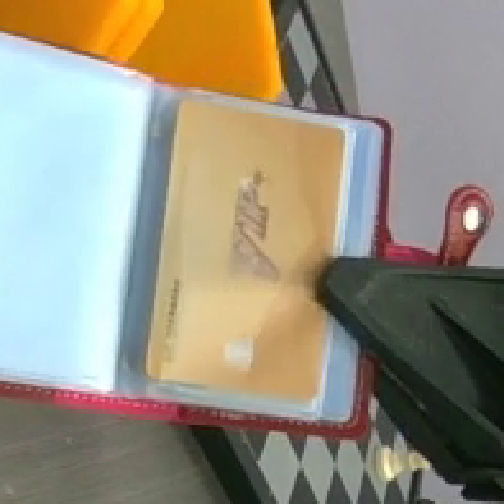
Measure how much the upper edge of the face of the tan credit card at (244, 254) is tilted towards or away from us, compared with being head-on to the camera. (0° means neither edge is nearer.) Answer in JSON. {"direction": "away", "degrees": 10}
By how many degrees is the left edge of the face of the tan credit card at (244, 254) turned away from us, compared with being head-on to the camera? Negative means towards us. -20
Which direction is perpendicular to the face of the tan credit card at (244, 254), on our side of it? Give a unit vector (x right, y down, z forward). x=0.34, y=-0.17, z=-0.93
